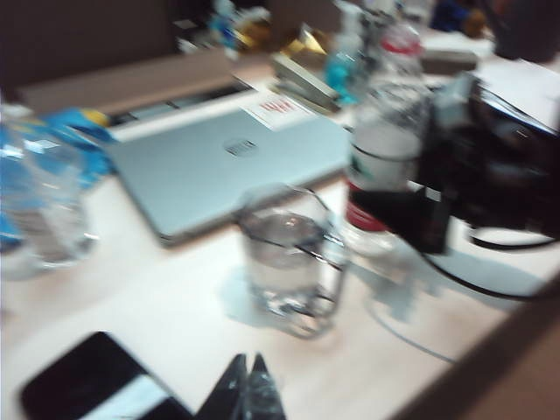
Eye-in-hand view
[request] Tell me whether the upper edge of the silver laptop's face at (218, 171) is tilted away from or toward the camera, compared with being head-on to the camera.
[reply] Away
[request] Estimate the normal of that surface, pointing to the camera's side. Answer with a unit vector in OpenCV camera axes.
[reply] (0.00, -0.76, -0.65)
